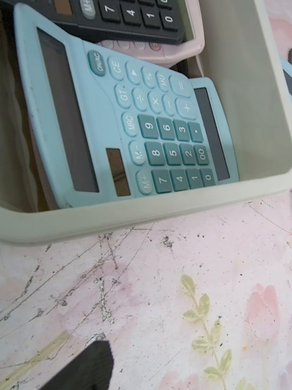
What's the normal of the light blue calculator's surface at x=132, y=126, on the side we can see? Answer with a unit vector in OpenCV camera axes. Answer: (0.46, -0.29, -0.84)
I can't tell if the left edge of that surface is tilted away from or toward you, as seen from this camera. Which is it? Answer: toward me
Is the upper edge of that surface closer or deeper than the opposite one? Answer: deeper
